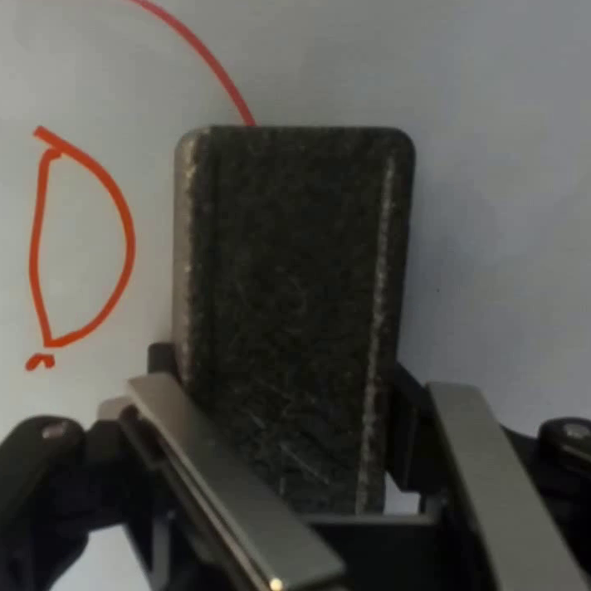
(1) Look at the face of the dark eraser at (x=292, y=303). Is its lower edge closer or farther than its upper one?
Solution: farther
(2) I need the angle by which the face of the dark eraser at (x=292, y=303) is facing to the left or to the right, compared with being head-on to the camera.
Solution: right by 15°
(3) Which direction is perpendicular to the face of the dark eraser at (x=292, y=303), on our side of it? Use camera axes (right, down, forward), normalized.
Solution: [0.26, 0.20, -0.95]
